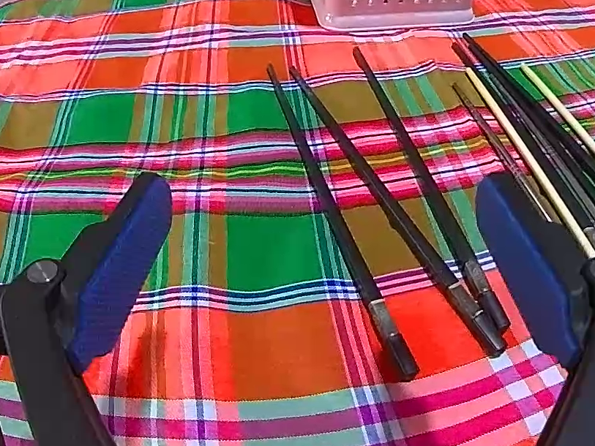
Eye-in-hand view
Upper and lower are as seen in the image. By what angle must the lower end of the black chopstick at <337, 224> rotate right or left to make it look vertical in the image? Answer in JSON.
{"turn": "left", "degrees": 25}

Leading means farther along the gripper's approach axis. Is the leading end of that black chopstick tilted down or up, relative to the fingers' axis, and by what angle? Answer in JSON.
{"direction": "up", "degrees": 15}

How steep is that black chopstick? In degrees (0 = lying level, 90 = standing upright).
1 deg.

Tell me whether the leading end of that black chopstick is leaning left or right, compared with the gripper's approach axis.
Left.

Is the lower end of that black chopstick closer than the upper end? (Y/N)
Y

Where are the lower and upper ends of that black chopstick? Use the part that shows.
<411, 379> and <268, 65>

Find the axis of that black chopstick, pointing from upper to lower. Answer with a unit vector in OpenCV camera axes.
[0.27, 0.75, -0.60]

